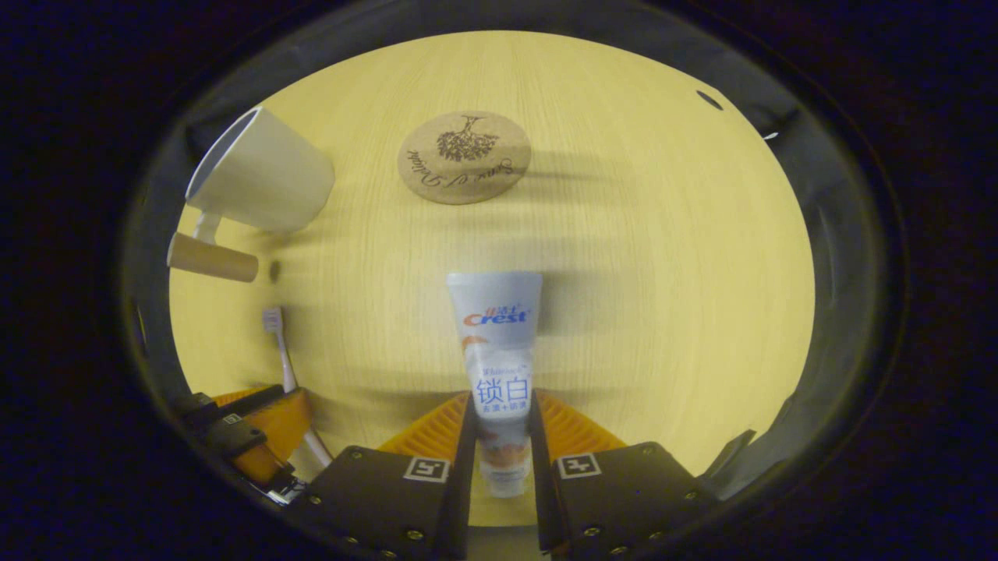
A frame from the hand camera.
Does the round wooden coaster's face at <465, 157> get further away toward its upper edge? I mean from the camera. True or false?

true

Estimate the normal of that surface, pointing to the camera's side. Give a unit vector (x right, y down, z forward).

[0.01, -0.13, -0.99]

